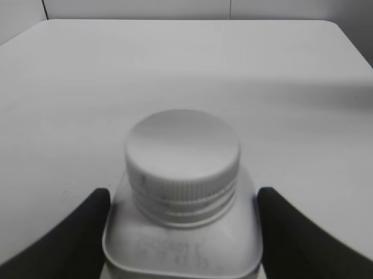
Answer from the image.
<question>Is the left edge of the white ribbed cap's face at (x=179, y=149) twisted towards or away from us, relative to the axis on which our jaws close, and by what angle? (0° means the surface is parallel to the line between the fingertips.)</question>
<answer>towards by 1°</answer>
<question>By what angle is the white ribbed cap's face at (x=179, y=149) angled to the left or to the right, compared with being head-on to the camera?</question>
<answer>right by 2°</answer>
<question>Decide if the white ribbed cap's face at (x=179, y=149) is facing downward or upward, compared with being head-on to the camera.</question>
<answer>up</answer>
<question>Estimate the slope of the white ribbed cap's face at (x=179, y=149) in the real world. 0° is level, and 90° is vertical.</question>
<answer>6°</answer>
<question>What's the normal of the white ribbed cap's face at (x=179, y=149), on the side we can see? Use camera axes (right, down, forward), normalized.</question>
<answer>[0.04, -0.74, -0.68]</answer>
